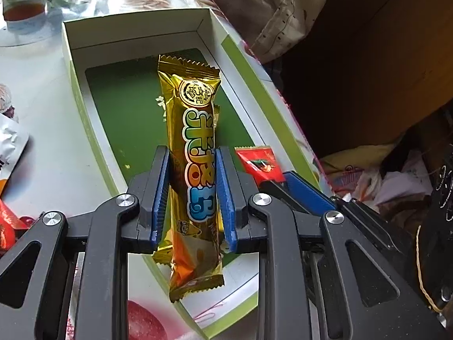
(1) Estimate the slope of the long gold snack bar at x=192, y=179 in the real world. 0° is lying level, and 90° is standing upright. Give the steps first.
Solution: Ends: lower x=197, y=301; upper x=188, y=54
Axis, upper to lower (right, down, forward): x=0.04, y=0.99, z=0.13
Up: x=0.49, y=-0.24, z=-0.84
Result: 19 deg
